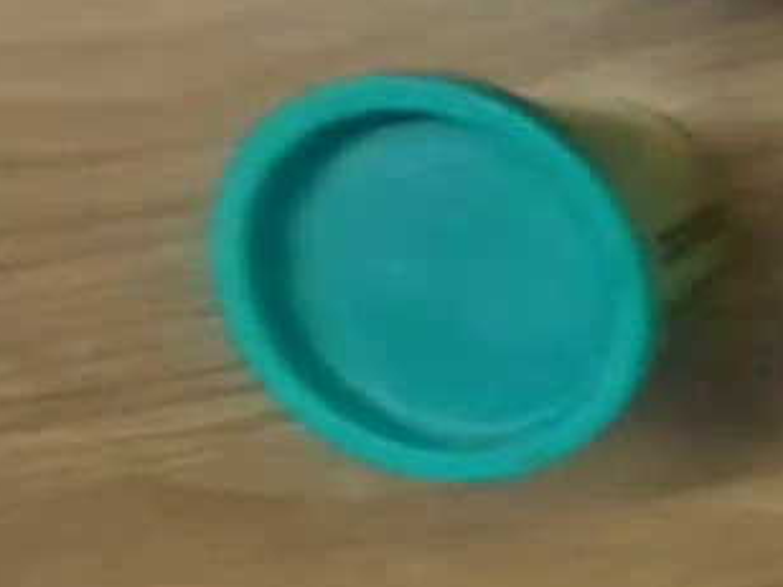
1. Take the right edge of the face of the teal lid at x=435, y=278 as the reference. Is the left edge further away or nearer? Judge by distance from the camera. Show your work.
Normal (right, down, forward): x=-0.44, y=0.19, z=-0.88
Result: further away
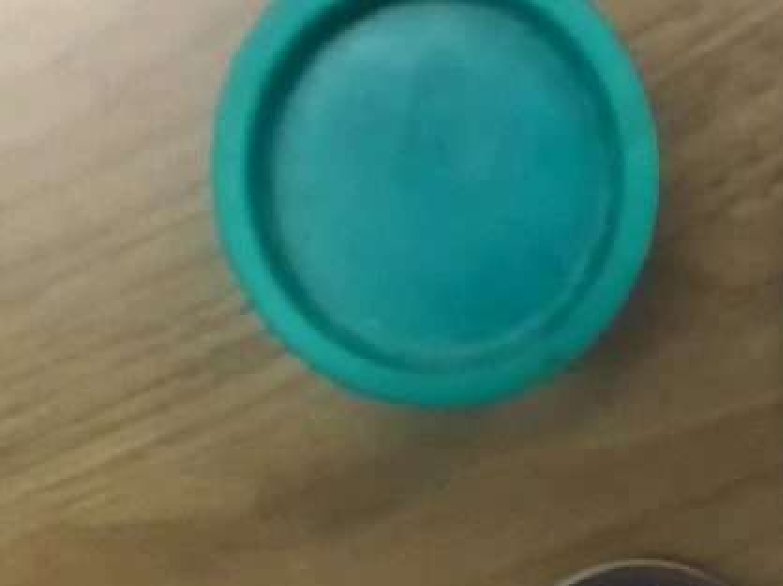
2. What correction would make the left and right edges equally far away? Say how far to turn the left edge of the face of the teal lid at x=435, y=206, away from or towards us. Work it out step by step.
Normal (right, down, forward): x=-0.08, y=0.10, z=-0.99
Result: turn it 3° towards us
